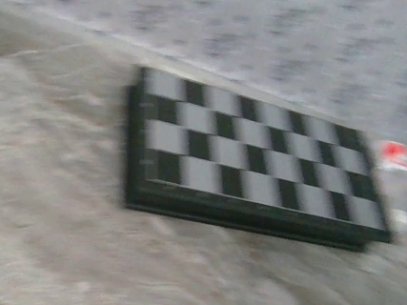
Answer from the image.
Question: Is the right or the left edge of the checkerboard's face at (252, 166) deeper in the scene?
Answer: right

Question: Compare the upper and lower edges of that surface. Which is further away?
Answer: upper

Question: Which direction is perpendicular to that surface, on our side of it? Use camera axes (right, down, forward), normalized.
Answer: x=0.50, y=-0.52, z=-0.69

